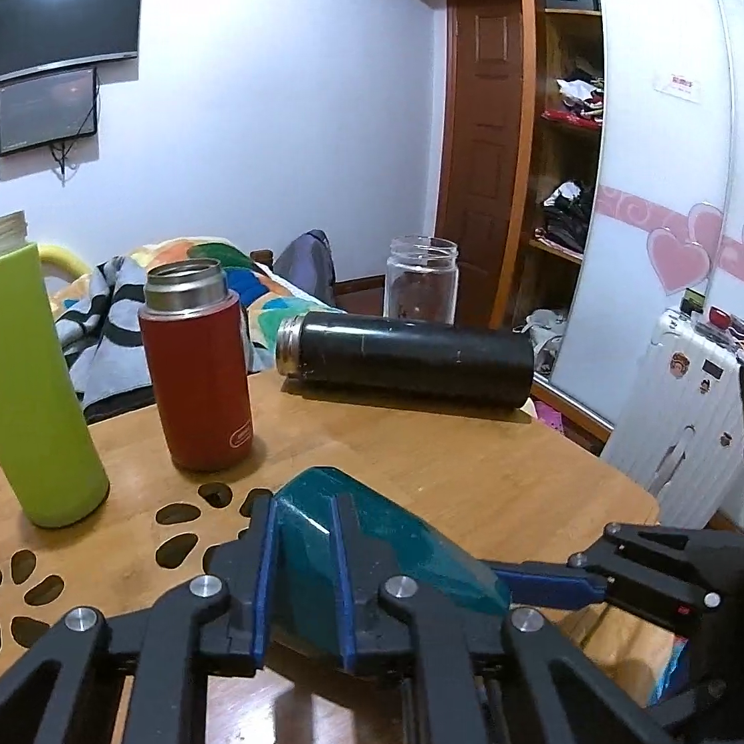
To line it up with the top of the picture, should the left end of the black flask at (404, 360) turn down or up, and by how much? turn it down by 7°
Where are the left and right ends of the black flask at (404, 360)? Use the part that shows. (275, 345) and (532, 378)
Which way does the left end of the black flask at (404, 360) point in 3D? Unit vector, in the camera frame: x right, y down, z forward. [-0.99, -0.12, 0.03]
